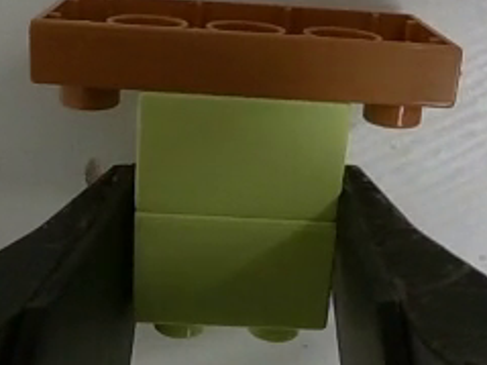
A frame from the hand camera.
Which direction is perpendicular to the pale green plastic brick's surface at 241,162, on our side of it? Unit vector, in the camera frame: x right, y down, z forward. x=-0.03, y=0.27, z=-0.96
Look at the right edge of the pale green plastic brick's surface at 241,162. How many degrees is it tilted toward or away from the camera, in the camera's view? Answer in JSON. {"direction": "toward", "degrees": 2}
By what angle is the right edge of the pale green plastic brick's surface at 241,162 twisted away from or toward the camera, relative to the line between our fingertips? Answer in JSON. {"direction": "none", "degrees": 0}
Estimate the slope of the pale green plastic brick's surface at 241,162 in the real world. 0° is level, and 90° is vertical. 7 degrees.
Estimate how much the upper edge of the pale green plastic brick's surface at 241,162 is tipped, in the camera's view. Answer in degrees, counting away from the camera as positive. -14
